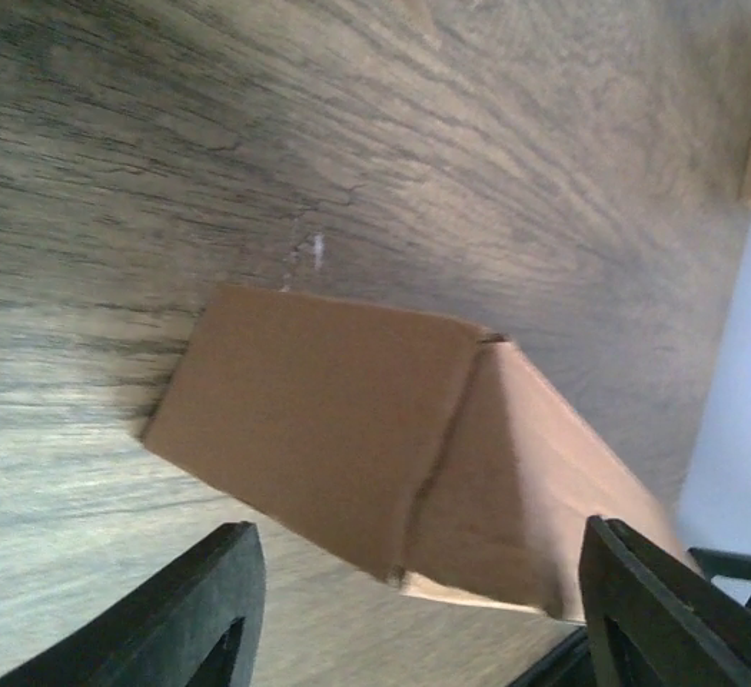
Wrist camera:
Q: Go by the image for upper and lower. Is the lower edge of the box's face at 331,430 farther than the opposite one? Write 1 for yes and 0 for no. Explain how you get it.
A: Normal (right, down, forward): x=-0.60, y=-0.39, z=-0.70
Result: 0
